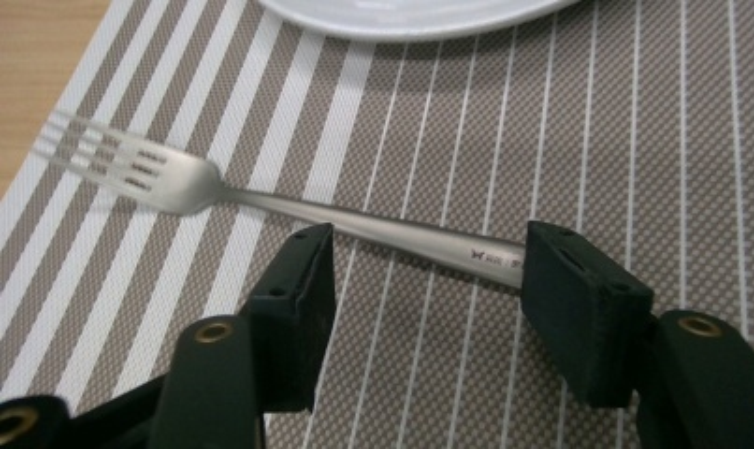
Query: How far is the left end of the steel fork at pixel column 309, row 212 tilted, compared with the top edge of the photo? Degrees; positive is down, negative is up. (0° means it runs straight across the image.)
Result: -14
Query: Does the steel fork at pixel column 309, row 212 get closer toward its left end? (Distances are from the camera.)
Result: no
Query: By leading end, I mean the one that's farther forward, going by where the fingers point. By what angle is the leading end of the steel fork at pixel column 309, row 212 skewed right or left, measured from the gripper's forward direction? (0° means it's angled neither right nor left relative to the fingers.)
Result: 68 deg left
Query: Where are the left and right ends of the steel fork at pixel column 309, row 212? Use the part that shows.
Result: column 33, row 146 and column 525, row 265
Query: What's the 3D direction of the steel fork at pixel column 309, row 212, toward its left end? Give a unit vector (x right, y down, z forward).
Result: x=-0.91, y=-0.22, z=0.36
